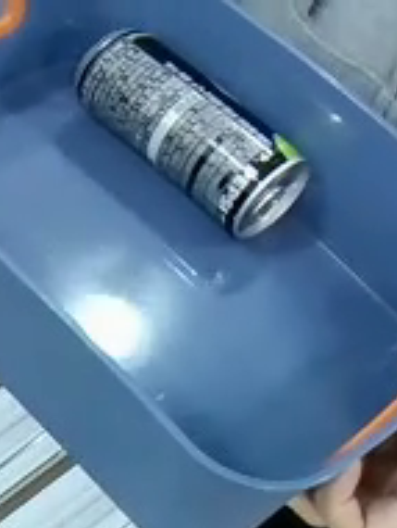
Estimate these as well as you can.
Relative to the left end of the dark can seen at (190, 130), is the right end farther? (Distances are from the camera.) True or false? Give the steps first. Ends: right (285, 214); left (91, 49)
Axis, left to right (right, down, forward): (0.67, 0.66, -0.33)
Result: false
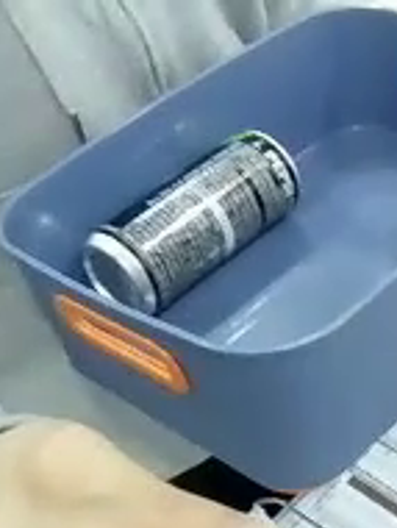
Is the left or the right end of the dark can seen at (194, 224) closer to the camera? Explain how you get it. Ends: right (290, 156); left (100, 295)
Axis, left to right (right, down, forward): (0.68, -0.54, 0.50)
Result: left
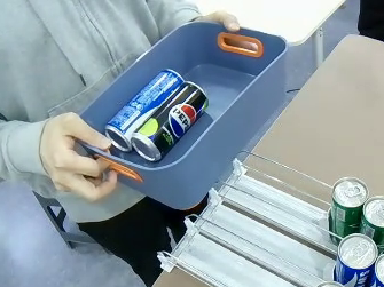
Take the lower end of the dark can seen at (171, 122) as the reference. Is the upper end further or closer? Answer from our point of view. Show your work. Ends: upper (203, 90); lower (140, 154)
Axis, lower to upper (right, down, forward): (0.60, -0.65, 0.46)
Result: further
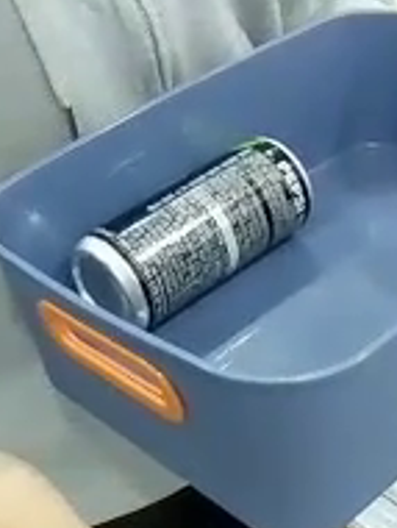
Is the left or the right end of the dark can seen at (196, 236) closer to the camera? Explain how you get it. Ends: right (305, 170); left (88, 304)
Axis, left to right (right, down, forward): (0.72, -0.47, 0.51)
Result: left
